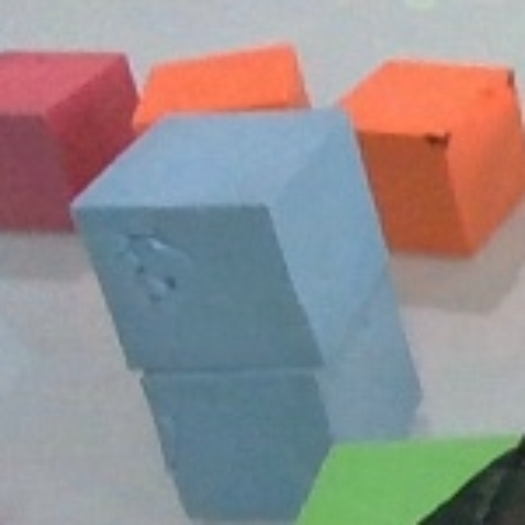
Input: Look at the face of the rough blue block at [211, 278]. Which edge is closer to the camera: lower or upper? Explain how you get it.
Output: Normal (right, down, forward): [-0.33, 0.59, -0.73]
Result: the upper edge
